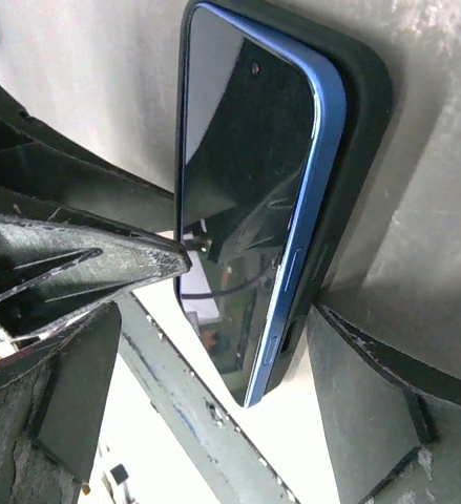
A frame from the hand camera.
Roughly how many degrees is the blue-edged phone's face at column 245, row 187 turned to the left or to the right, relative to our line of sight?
Left by 59 degrees
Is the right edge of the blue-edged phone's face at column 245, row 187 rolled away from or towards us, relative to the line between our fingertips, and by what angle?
Towards by 60 degrees
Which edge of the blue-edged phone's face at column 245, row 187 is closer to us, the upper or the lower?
Upper
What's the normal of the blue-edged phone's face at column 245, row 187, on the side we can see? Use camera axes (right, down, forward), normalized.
(-0.85, 0.28, -0.44)
